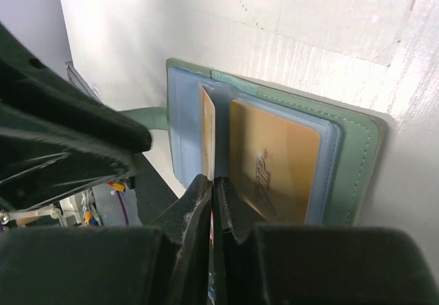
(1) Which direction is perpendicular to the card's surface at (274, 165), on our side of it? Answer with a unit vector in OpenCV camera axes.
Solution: x=-0.81, y=0.25, z=-0.53
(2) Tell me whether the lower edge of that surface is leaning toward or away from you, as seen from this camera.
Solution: away
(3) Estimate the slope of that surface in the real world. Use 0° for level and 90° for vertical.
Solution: 1°
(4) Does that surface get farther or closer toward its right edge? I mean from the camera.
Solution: closer
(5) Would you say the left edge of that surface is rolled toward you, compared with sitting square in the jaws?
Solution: no
